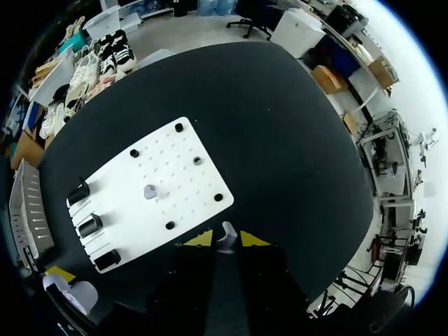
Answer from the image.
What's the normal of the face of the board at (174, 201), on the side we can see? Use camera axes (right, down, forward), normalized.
x=0.16, y=-0.18, z=-0.97
